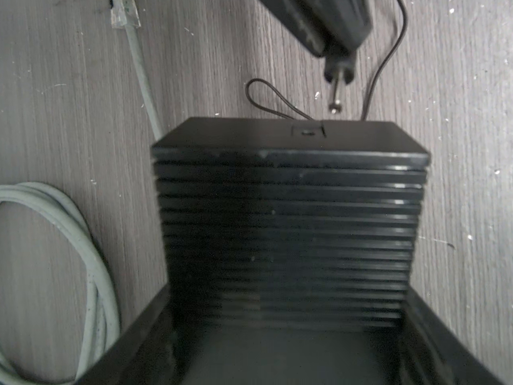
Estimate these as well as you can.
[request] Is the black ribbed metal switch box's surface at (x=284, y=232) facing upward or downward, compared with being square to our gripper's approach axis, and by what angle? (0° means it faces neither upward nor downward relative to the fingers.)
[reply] 10 deg upward.
